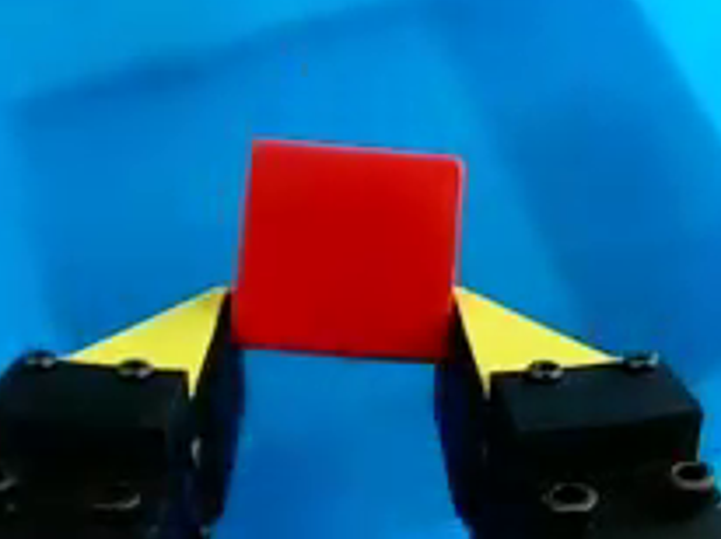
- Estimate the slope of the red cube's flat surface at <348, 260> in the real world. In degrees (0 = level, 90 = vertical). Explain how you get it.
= Normal (right, down, forward): [-0.02, 0.07, -1.00]
Up: [0.11, -0.24, -0.97]
Result: 19 degrees
